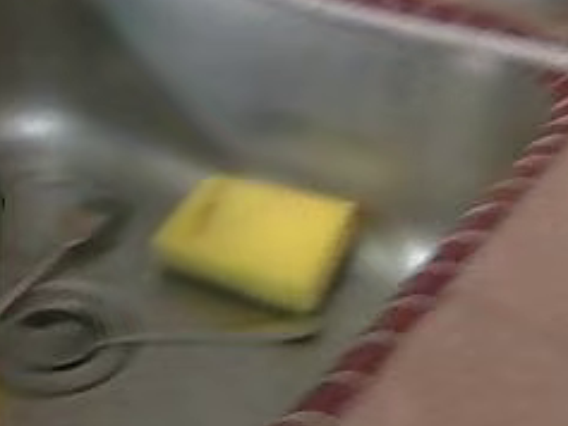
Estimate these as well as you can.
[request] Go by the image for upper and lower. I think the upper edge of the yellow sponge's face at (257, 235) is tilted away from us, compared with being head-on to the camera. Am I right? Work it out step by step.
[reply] Normal (right, down, forward): x=-0.13, y=-0.64, z=-0.76
Result: Yes
